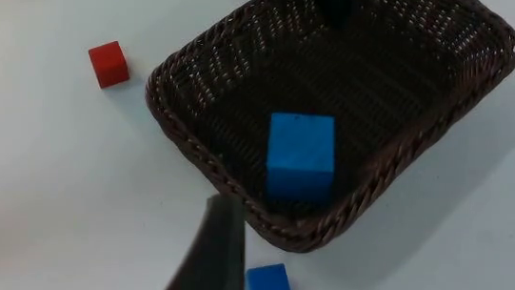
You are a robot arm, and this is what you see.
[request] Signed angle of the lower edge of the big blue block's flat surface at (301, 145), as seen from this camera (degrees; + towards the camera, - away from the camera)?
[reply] 27
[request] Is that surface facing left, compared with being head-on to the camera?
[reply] Nope.
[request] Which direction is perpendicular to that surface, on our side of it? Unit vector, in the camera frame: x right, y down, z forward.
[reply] x=0.07, y=-0.46, z=-0.89
